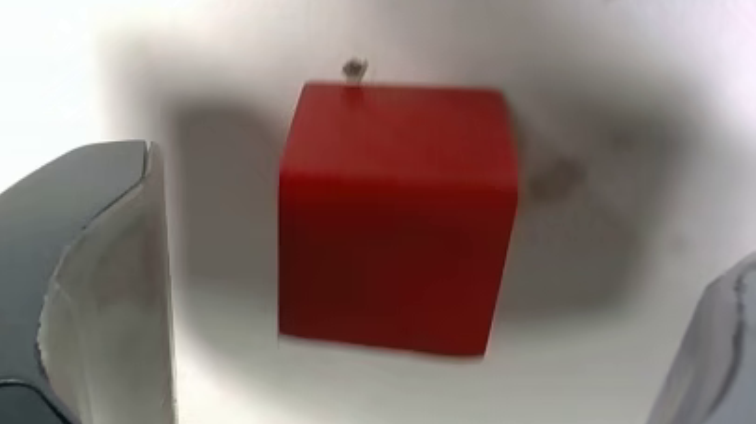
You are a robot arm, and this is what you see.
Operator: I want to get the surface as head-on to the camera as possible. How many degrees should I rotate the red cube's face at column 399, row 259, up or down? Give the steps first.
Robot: Normal (right, down, forward): [-0.03, 0.49, -0.87]
Result: Turn it up by 33 degrees.
